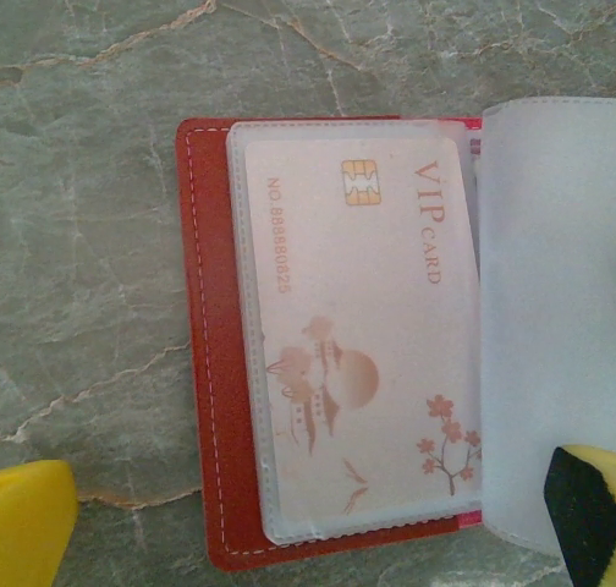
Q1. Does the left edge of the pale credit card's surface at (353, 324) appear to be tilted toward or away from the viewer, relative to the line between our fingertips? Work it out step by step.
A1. Normal (right, down, forward): (0.18, -0.15, -0.97)
Line between the fingertips: (1.00, -0.02, -0.02)
Result: Toward the viewer.

